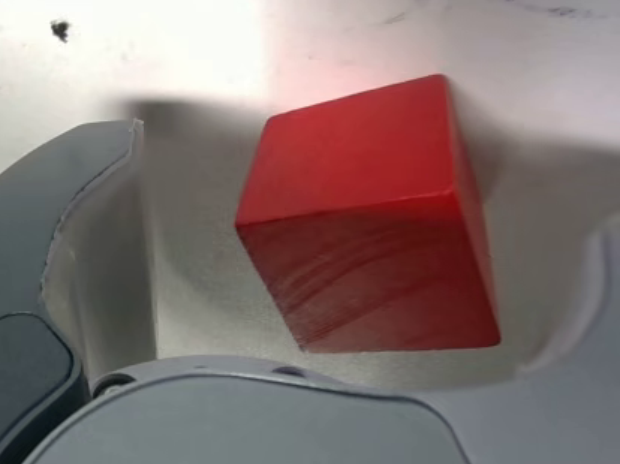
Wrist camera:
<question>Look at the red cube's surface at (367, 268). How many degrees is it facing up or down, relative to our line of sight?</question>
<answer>44 deg down</answer>
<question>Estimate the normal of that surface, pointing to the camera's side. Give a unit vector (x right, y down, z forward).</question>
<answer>[-0.09, 0.65, -0.76]</answer>
